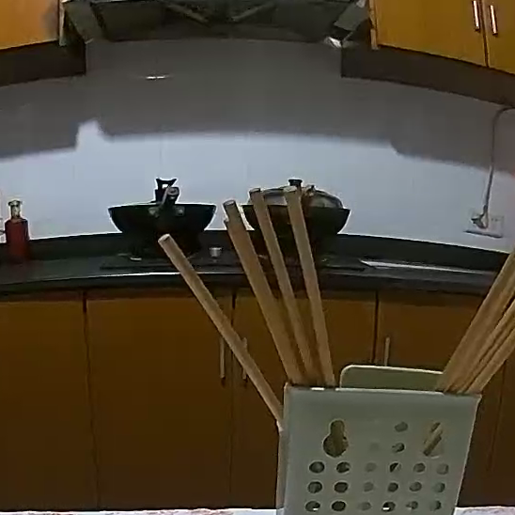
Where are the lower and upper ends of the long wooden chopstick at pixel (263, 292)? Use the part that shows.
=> (298, 385) and (224, 201)
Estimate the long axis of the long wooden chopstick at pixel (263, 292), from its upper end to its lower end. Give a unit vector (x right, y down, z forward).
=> x=0.34, y=0.88, z=0.32
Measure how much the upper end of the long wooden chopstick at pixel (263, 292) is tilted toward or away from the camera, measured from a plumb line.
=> toward by 19 deg
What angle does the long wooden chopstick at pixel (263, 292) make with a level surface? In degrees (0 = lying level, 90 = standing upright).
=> 62 deg
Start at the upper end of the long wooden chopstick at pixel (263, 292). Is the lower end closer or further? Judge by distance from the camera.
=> further
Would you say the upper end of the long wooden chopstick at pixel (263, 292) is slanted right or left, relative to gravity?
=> left
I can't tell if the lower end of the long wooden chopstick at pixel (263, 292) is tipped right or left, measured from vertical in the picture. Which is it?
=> right
